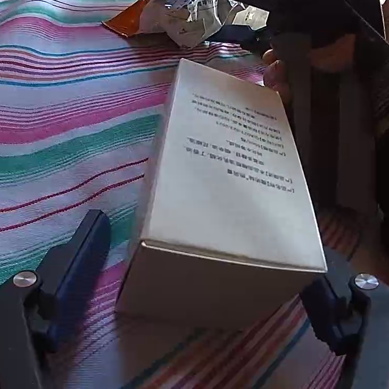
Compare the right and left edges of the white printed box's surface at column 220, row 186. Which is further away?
The right edge
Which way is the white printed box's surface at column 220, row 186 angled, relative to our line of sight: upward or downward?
Upward
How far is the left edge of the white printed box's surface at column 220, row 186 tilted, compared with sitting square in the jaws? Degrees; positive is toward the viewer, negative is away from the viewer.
17
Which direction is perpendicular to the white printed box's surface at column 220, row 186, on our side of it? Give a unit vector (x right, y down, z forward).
(0.30, -0.60, -0.74)
